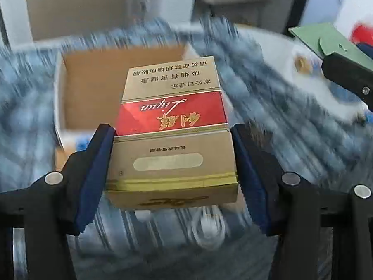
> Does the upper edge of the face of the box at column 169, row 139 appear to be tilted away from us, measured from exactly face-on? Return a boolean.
True
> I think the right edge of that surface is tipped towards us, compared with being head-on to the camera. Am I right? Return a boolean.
True
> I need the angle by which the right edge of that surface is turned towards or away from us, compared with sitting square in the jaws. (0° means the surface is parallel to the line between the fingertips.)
Towards by 11 deg
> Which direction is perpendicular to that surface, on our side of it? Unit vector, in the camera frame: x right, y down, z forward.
x=-0.13, y=-0.55, z=-0.82
